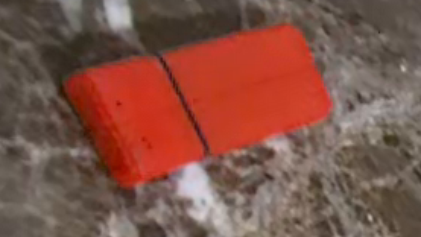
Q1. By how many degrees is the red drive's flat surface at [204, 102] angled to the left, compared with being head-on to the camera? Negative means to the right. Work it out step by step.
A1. Normal (right, down, forward): x=0.61, y=-0.28, z=-0.74
Result: -40

